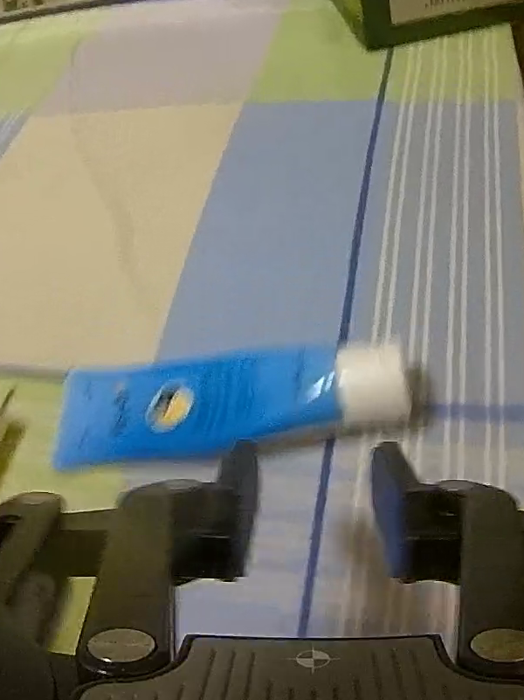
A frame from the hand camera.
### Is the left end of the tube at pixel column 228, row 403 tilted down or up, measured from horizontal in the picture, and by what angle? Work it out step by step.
Ends: left column 48, row 425; right column 408, row 376
Result: 8 degrees down

